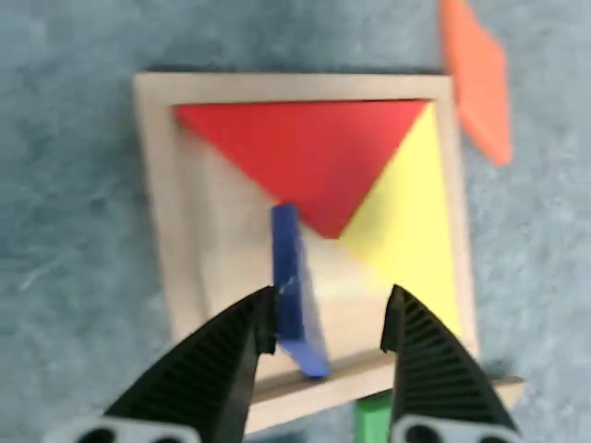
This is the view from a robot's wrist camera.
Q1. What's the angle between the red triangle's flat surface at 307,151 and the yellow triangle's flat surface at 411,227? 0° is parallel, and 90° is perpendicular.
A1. 1°

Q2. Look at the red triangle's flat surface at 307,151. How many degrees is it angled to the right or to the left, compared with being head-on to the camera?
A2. 22° right

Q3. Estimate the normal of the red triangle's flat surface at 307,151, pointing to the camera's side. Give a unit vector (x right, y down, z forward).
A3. (0.35, 0.00, -0.94)

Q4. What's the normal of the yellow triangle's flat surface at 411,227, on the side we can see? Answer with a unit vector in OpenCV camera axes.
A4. (0.37, 0.00, -0.93)

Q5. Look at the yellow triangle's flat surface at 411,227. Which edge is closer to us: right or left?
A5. Left

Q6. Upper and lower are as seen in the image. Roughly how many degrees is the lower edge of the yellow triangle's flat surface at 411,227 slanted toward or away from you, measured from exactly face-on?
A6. 1° away

